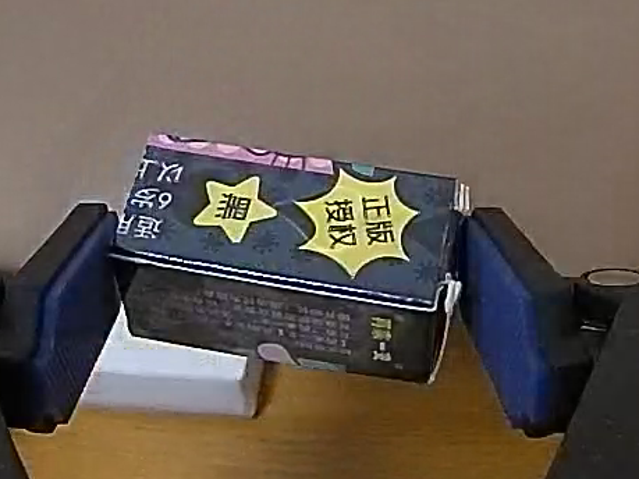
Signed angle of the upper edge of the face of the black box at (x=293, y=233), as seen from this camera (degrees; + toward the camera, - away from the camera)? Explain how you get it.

Normal (right, down, forward): x=0.00, y=-0.55, z=-0.83
Result: -34

